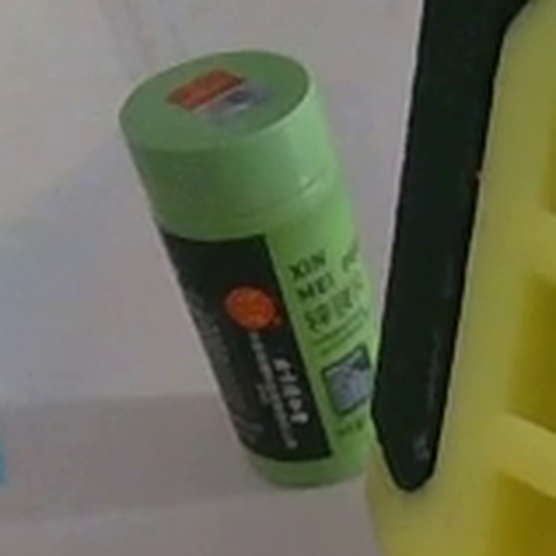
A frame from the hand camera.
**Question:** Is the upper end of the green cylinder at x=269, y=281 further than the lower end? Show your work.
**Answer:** Ends: upper x=206, y=57; lower x=326, y=482
Axis, lower to upper (right, down, forward): x=-0.21, y=-0.86, z=-0.47
Result: no

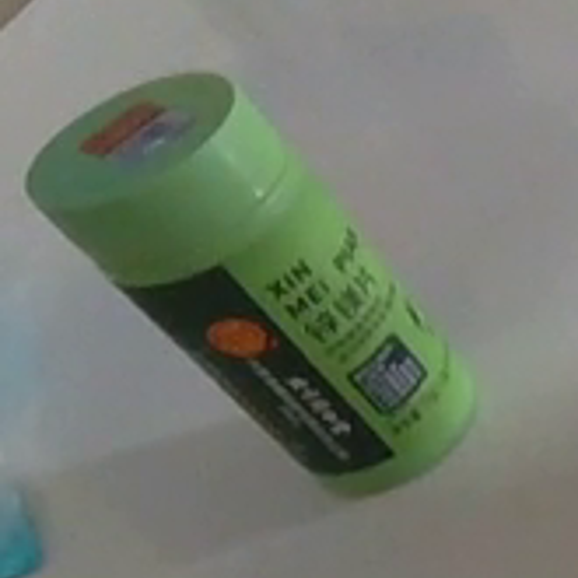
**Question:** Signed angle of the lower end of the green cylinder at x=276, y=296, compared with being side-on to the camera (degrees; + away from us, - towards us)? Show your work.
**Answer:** Ends: lower x=428, y=469; upper x=104, y=101
Axis, upper to lower (right, down, forward): x=0.53, y=0.71, z=0.47
Result: 29

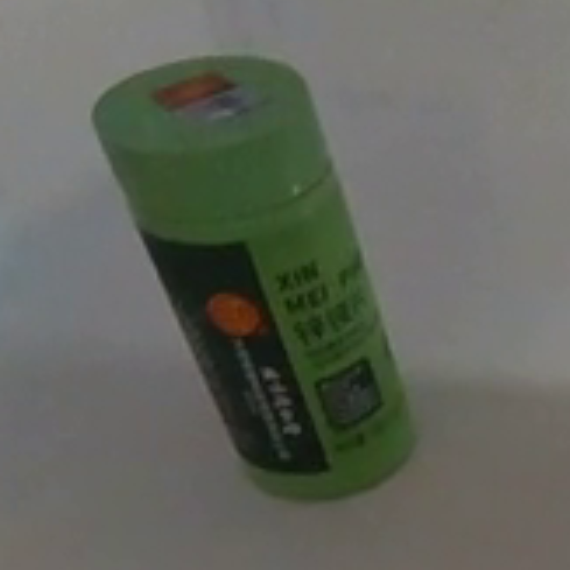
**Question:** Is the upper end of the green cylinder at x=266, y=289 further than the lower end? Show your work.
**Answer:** Ends: upper x=184, y=60; lower x=341, y=495
Axis, lower to upper (right, down, forward): x=-0.24, y=-0.85, z=-0.47
Result: no

